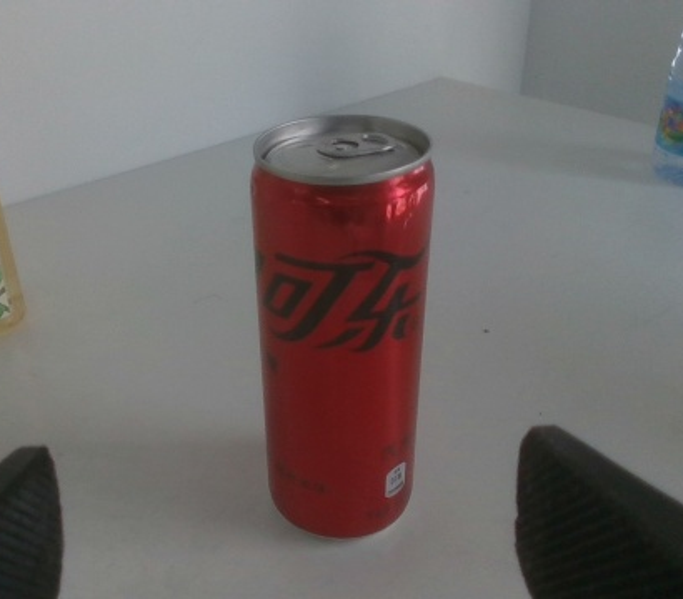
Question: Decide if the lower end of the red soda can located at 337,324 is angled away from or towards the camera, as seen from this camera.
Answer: away

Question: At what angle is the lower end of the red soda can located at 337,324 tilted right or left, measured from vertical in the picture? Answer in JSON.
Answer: {"direction": "left", "degrees": 1}

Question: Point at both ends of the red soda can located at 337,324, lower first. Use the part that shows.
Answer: 335,536 and 339,115

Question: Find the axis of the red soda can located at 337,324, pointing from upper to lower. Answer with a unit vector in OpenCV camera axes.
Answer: x=-0.01, y=0.86, z=0.50

